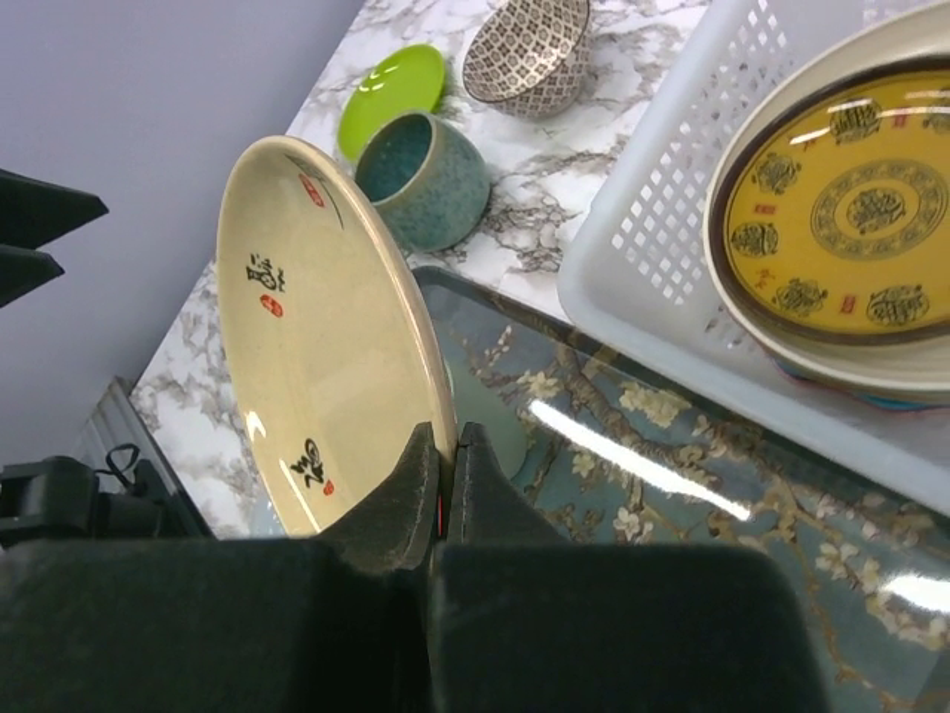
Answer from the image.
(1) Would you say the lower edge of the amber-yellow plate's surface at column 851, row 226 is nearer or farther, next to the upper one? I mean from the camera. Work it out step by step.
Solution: Normal (right, down, forward): (-0.61, -0.36, -0.71)
Result: Nearer.
